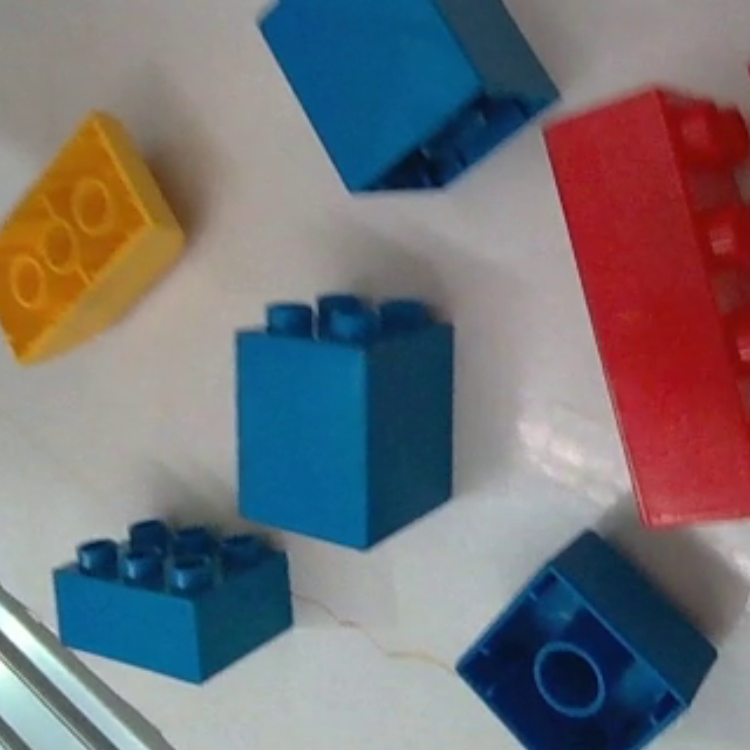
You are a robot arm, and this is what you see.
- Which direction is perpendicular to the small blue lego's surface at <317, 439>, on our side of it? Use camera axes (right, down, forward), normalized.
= (-0.55, 0.19, -0.81)
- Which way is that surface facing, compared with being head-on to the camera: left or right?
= left
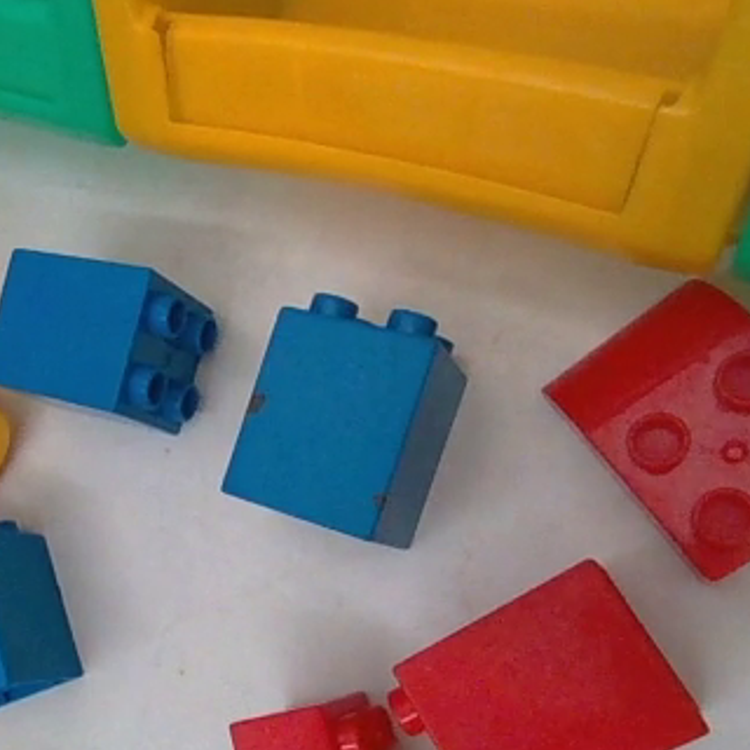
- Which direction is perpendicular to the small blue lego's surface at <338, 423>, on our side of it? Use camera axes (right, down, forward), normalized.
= (-0.24, -0.22, -0.94)
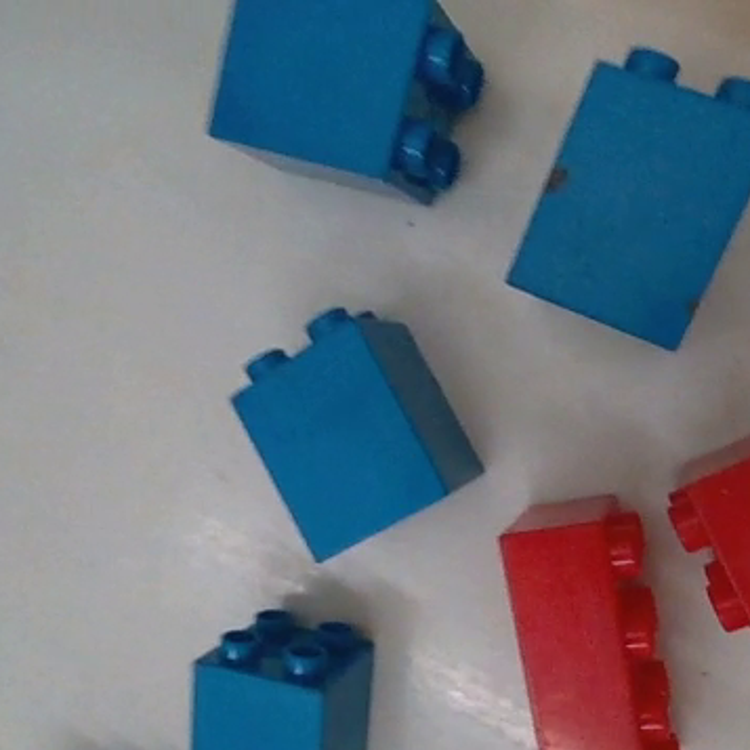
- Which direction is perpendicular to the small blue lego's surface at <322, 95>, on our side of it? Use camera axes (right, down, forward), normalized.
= (-0.34, 0.03, -0.94)
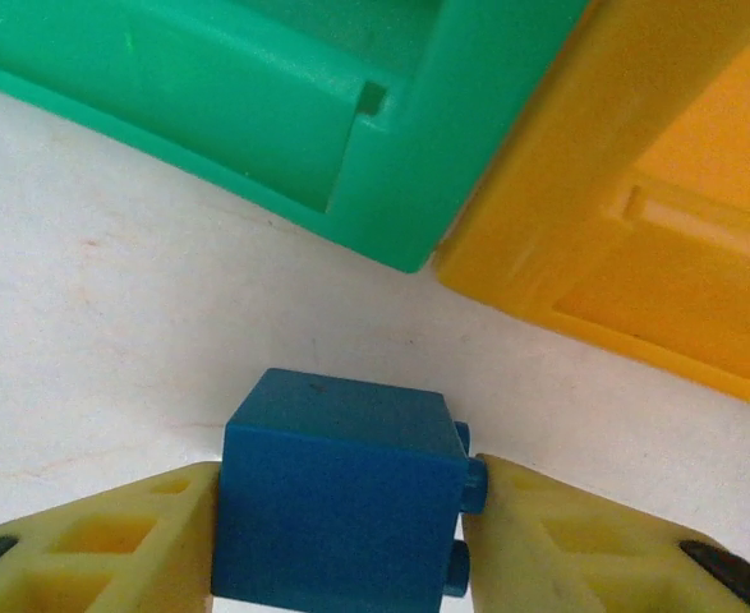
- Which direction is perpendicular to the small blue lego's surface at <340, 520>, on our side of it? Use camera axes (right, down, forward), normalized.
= (0.01, 0.10, -0.99)
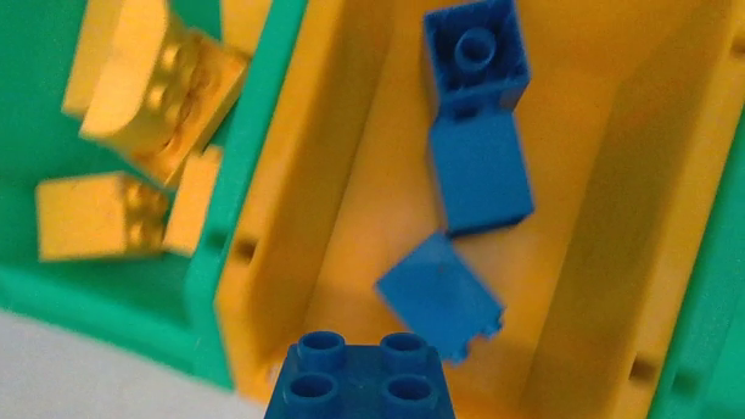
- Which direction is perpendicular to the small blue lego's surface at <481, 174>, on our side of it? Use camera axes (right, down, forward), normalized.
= (-0.07, -0.22, -0.97)
